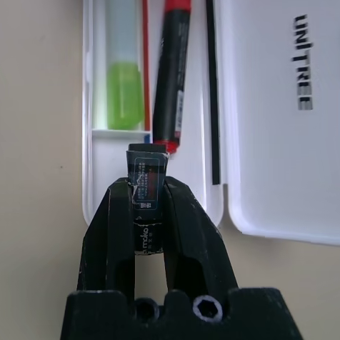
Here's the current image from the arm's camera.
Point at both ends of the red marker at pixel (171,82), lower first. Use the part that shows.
(165,152) and (177,0)
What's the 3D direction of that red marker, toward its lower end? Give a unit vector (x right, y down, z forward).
[-0.08, 0.99, -0.14]
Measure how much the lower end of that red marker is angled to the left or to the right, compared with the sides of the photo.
5° to the left
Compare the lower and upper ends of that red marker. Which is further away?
The upper end
